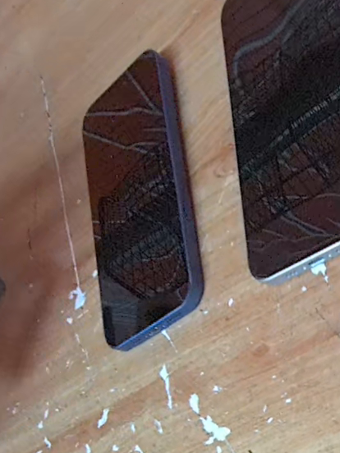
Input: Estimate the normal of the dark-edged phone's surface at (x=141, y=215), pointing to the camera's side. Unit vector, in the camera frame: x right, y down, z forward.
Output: (-0.77, -0.33, -0.55)
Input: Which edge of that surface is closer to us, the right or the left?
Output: right
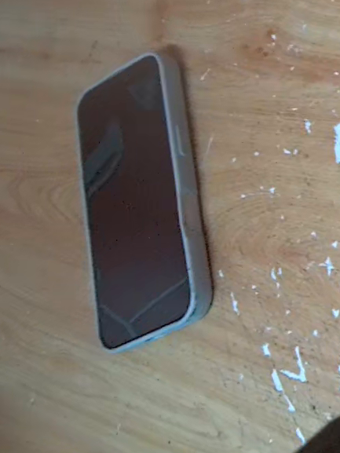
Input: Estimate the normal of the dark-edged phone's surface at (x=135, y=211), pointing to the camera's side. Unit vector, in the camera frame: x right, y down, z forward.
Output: (-0.83, -0.04, -0.56)
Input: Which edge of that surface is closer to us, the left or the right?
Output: right
